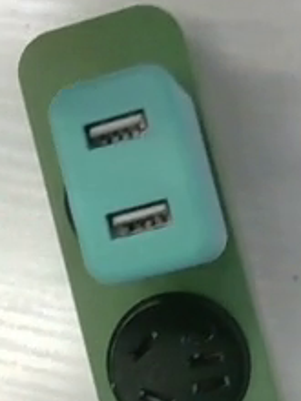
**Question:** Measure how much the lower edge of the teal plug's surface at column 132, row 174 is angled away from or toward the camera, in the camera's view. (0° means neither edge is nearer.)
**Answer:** toward by 7 degrees

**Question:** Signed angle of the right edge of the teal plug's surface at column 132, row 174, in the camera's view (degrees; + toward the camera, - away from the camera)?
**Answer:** 6

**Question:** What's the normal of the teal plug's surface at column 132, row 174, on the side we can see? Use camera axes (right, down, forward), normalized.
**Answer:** [-0.09, -0.09, -0.99]

